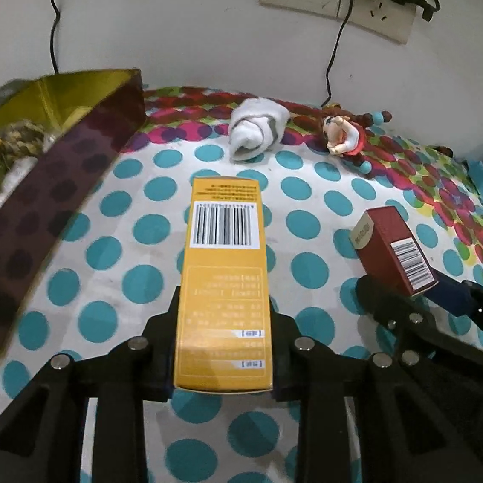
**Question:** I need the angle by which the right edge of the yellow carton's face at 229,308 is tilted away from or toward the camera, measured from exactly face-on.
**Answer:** Away by 2°

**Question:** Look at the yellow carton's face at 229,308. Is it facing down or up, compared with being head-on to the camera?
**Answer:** Up

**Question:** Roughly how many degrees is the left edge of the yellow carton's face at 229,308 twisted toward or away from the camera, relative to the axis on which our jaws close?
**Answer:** Away by 1°

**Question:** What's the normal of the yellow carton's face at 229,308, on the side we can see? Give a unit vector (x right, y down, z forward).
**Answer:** x=0.06, y=-0.54, z=-0.84

